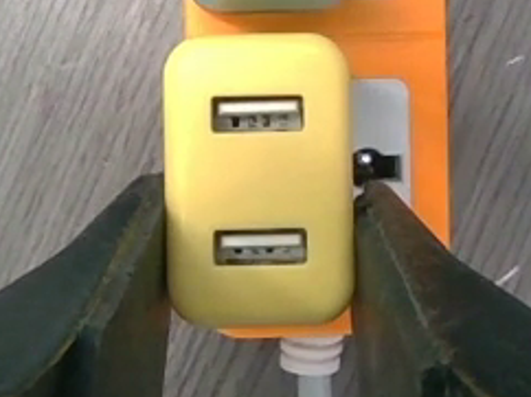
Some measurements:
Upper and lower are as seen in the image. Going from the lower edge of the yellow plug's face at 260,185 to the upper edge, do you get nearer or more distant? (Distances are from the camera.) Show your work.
Normal (right, down, forward): [0.04, 0.16, -0.99]
Result: Nearer
